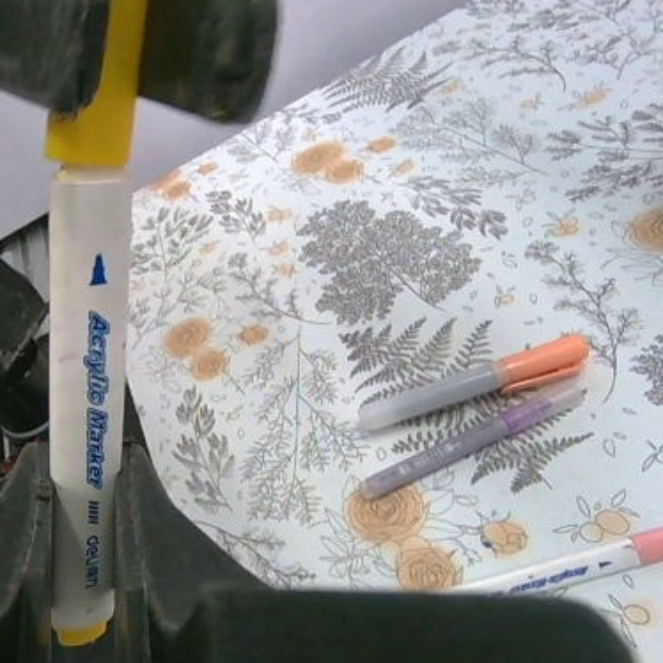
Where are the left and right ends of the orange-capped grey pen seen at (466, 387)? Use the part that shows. (358, 420) and (589, 349)
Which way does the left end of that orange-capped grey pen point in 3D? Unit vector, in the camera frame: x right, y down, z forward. (-0.94, 0.34, 0.03)
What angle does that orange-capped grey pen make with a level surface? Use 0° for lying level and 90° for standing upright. 0 deg
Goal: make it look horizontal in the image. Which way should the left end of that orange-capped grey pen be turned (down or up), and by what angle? turn it 17 deg up
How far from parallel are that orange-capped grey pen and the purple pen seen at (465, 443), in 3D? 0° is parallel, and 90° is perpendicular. 14 deg
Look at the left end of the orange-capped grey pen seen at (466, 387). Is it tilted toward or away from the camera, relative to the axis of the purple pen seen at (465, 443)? away
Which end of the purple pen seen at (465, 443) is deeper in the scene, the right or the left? right
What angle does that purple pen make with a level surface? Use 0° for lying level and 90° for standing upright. 1 deg
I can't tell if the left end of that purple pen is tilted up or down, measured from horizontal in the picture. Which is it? down
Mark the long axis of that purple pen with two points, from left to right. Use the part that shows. (362, 494) and (581, 387)
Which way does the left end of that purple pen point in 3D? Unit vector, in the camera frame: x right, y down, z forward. (-0.87, 0.47, -0.15)
